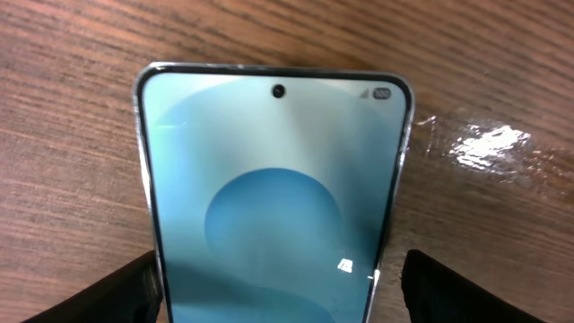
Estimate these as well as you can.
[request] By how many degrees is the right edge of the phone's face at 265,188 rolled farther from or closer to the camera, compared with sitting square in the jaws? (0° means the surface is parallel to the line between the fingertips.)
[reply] 4 deg farther
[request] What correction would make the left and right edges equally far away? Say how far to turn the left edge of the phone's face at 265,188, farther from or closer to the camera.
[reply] 0 deg
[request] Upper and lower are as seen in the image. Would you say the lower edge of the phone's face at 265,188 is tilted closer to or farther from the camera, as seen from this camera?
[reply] farther
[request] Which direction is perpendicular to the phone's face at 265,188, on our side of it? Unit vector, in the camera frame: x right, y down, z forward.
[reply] x=0.07, y=0.34, z=-0.94
